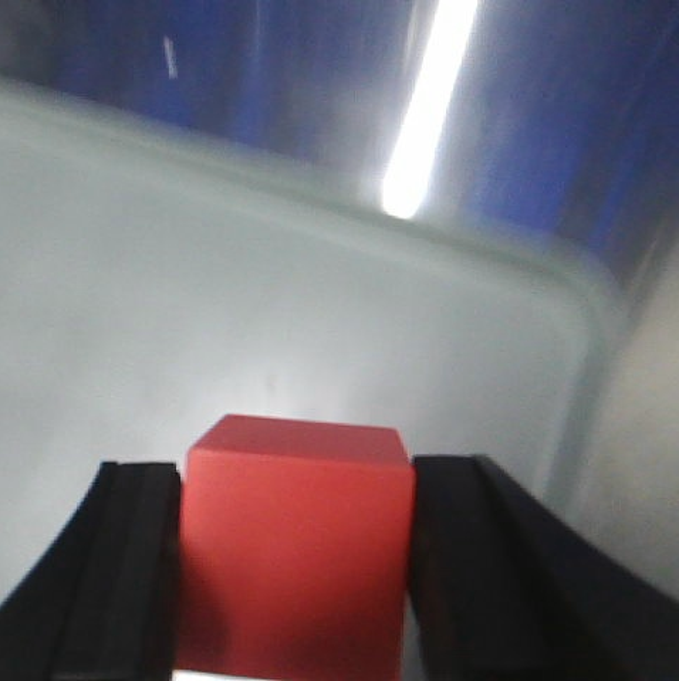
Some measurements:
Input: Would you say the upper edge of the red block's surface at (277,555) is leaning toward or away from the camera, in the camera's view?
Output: Toward
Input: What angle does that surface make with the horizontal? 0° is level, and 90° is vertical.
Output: 21 deg
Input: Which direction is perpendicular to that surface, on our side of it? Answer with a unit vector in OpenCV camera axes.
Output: (0.03, 0.08, -1.00)
